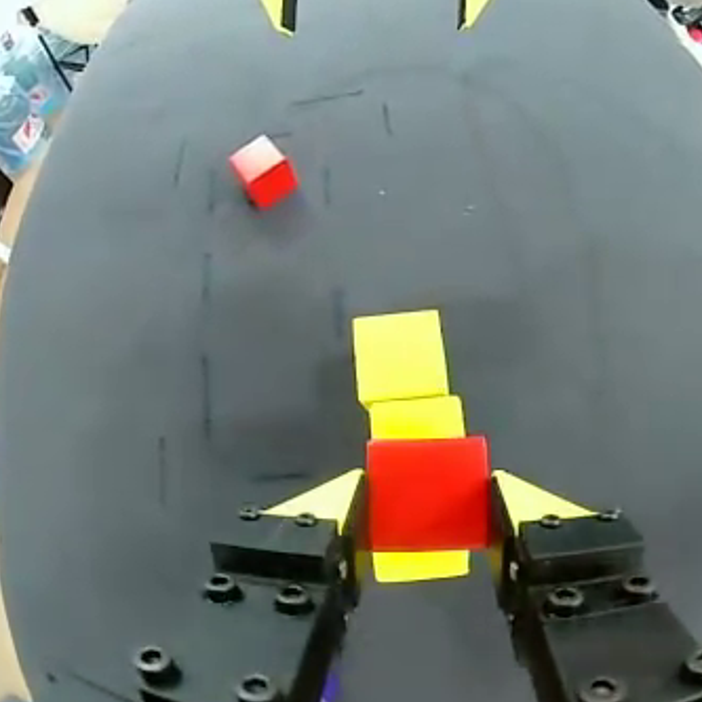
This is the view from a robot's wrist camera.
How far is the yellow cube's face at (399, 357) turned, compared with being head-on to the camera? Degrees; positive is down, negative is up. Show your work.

Normal (right, down, forward): [-0.13, -0.26, -0.96]
Result: -14

